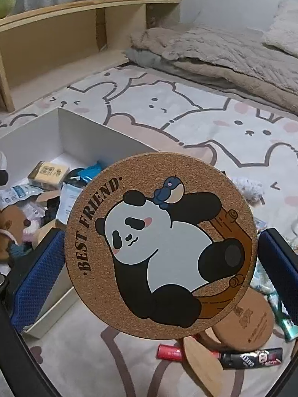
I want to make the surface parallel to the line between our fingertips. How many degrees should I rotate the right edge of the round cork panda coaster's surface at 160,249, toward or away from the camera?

Turn it 1° toward the camera.

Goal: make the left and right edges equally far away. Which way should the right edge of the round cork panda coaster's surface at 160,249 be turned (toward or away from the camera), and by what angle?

0°.

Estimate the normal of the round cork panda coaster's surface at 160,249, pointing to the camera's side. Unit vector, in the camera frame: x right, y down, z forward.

[-0.04, -0.06, -1.00]

